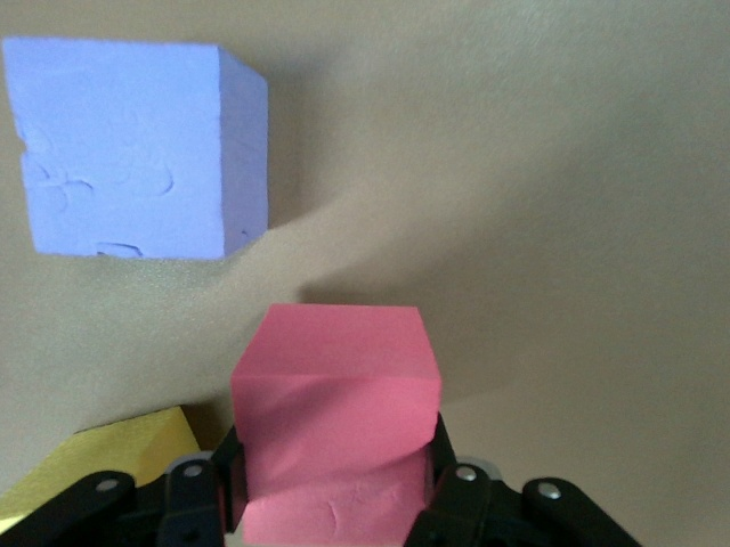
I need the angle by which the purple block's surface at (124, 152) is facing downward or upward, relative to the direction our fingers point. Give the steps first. Normal (right, down, forward): (-0.01, 0.24, -0.97)
Fingers: (0.01, -0.08, 1.00)
Result: down by 10 degrees
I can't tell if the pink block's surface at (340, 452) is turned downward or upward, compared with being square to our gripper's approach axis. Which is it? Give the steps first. Normal (right, down, forward): (0.03, 0.26, -0.96)
Fingers: (0.01, -0.08, 1.00)
Result: down
